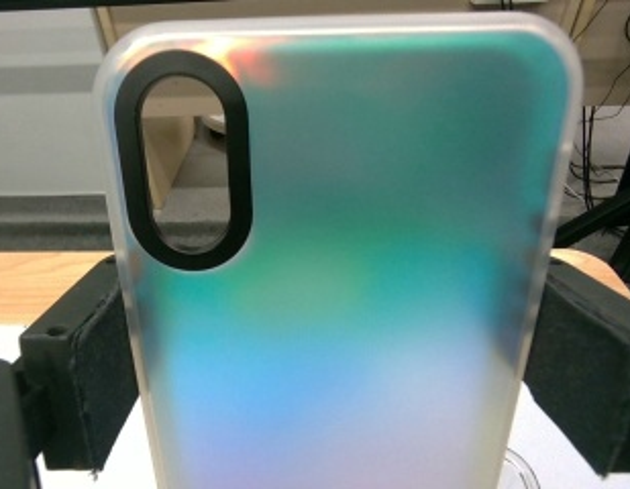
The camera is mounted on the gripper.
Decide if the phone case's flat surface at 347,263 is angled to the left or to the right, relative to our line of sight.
to the right

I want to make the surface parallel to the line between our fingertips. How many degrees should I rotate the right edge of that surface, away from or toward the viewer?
turn it 1 deg toward the viewer

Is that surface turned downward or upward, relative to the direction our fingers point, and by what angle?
6 deg downward

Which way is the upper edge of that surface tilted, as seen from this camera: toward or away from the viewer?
toward the viewer

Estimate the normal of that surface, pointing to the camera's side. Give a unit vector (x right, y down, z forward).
x=0.07, y=0.41, z=-0.91

